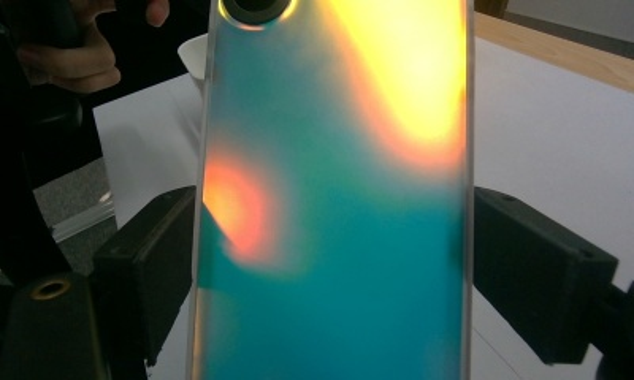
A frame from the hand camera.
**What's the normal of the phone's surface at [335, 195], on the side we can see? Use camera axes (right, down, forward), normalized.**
(0.04, -0.07, -1.00)

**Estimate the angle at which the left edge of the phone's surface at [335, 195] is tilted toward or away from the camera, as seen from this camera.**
toward the camera by 5 deg

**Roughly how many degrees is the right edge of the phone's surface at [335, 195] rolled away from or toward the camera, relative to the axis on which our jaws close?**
toward the camera by 1 deg

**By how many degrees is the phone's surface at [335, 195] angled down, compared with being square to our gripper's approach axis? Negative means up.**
-22

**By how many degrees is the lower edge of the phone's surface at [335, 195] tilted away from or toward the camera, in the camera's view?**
toward the camera by 3 deg

